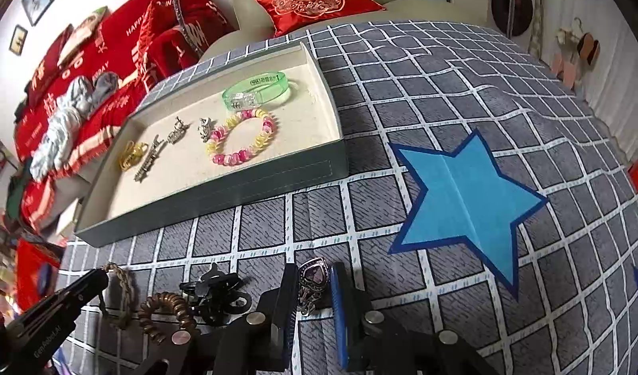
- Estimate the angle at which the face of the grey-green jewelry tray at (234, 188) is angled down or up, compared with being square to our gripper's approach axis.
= 43 degrees down
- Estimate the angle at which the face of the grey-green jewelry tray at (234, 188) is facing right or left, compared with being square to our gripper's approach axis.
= 12 degrees right
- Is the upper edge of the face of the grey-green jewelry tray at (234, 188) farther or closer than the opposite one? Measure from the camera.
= Closer
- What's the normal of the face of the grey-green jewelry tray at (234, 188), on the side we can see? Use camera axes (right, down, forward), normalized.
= (0.17, 0.78, -0.60)
